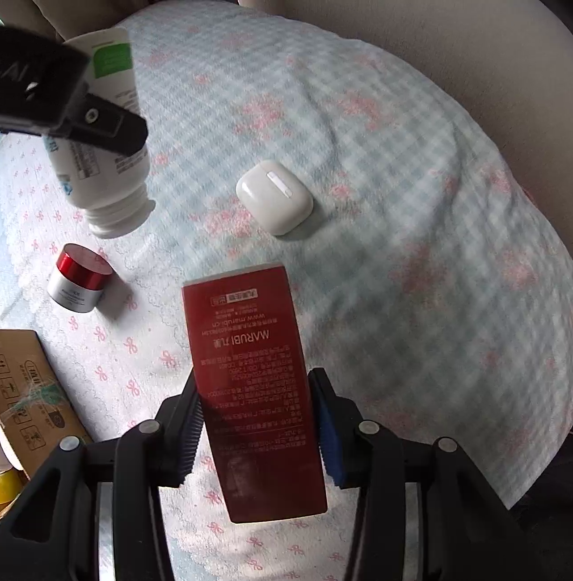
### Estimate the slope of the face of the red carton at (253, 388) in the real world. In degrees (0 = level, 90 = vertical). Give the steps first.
Normal (right, down, forward): (-0.04, -0.17, -0.98)
Up: (-0.10, -0.12, -0.99)
Result: 4 degrees

